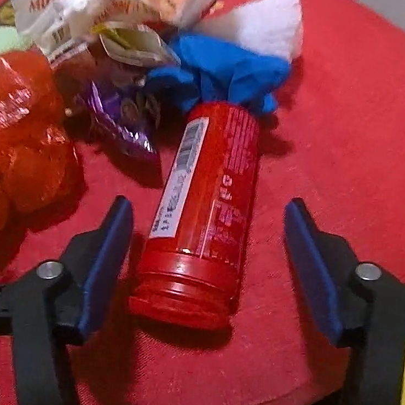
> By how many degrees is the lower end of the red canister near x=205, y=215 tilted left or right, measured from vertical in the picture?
Left by 12°.
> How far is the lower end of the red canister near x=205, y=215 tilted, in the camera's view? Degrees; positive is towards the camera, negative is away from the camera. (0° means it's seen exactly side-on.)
31
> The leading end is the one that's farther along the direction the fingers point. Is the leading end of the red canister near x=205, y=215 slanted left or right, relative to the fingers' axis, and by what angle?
Right by 11°.
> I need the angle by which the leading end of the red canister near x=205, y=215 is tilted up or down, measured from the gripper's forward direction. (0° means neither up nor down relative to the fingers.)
Up by 31°.
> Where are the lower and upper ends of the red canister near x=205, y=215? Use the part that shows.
x=181, y=326 and x=227, y=103
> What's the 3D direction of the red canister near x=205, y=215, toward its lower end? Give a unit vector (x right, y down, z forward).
[-0.18, 0.85, -0.49]
